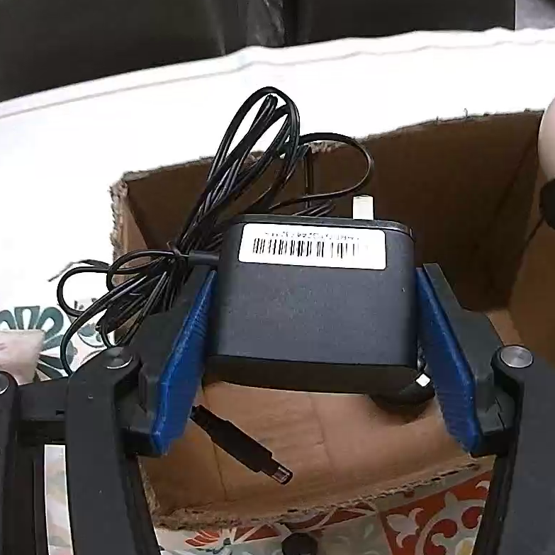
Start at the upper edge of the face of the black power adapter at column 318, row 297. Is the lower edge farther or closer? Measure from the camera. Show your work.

Normal (right, down, forward): [-0.04, -0.28, -0.96]
Result: Closer.

